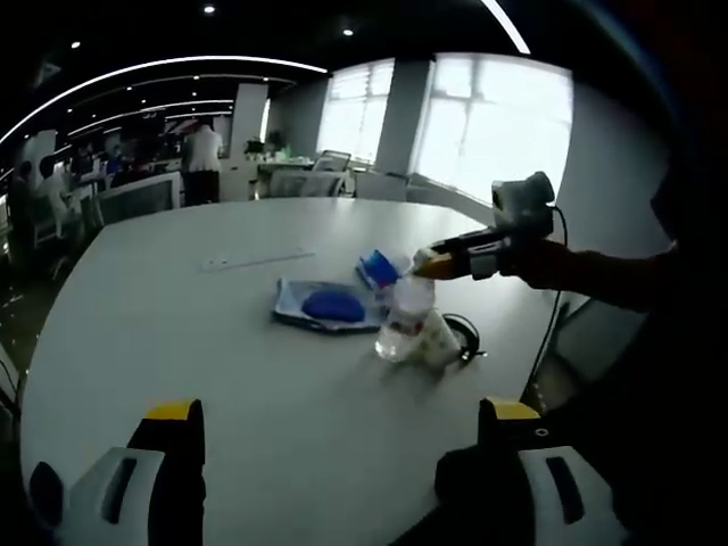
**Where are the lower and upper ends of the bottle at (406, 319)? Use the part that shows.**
(389, 361) and (421, 276)

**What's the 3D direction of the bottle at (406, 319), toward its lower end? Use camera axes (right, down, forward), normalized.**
(-0.20, 0.89, 0.42)

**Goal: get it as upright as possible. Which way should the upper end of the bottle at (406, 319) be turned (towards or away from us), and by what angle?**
Turn it 6° towards us.

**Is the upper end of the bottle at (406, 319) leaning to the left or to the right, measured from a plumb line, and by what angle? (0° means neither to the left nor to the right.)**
0°.

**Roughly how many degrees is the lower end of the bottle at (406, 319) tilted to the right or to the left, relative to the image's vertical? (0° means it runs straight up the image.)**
21° to the left.

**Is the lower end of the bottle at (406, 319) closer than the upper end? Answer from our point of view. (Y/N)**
N

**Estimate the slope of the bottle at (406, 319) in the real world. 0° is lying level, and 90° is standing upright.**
84°.

